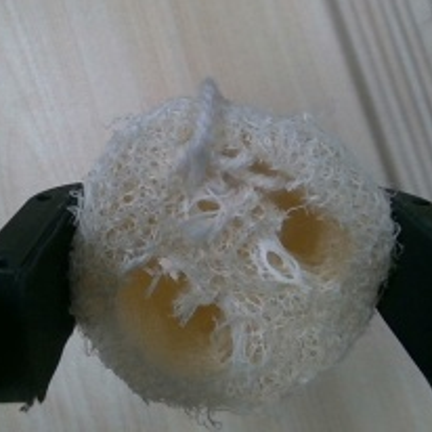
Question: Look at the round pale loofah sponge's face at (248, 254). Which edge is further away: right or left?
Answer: The right edge.

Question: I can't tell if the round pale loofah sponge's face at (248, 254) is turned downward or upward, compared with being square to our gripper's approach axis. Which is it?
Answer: Upward.

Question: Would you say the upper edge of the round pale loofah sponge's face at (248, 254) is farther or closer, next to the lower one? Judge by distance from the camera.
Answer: Closer.

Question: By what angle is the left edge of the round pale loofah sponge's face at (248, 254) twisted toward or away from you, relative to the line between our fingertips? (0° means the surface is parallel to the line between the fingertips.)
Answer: 1 deg toward me.

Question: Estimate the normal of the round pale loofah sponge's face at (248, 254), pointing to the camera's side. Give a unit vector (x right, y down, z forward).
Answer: x=0.10, y=0.19, z=-0.98

